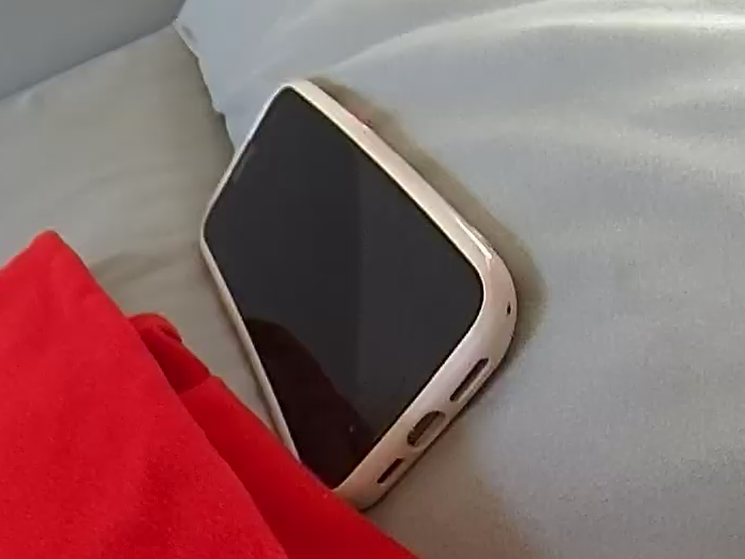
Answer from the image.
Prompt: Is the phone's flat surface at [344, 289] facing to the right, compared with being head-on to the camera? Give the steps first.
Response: Normal (right, down, forward): [-0.72, -0.39, -0.57]
Result: No.

